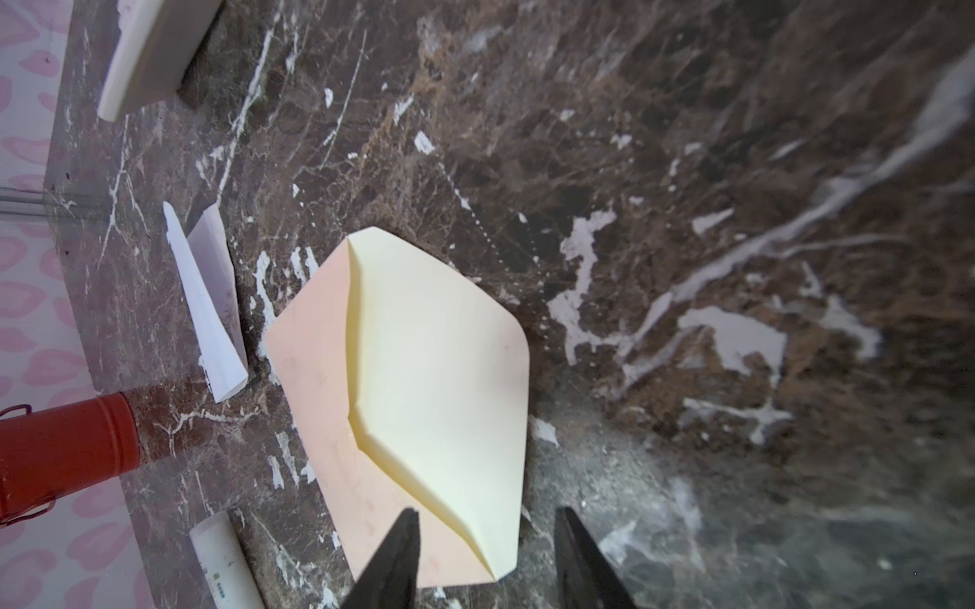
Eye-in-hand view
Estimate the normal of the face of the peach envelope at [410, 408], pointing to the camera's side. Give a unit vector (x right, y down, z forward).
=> (-0.49, 0.08, -0.87)
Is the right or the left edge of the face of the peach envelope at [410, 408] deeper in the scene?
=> the left edge
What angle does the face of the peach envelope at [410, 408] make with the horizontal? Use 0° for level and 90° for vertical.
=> 2 deg
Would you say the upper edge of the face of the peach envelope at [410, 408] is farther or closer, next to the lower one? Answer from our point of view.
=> closer
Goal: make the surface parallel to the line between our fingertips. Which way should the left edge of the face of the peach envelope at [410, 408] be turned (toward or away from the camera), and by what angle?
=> turn it toward the camera by 30 deg
